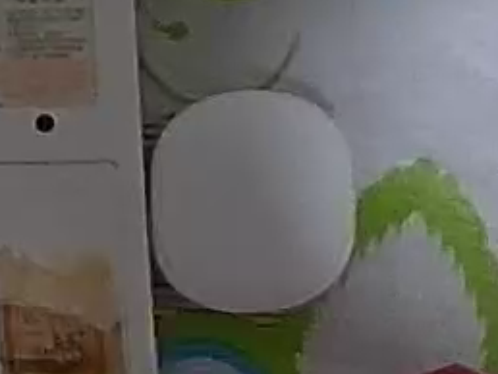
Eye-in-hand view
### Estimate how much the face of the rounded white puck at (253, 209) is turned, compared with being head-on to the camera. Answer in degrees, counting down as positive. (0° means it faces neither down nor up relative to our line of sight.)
2

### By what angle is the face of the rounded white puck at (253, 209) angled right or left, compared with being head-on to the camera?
1 degree right.

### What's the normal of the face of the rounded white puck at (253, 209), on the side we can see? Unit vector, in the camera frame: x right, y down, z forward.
[0.02, 0.01, -1.00]

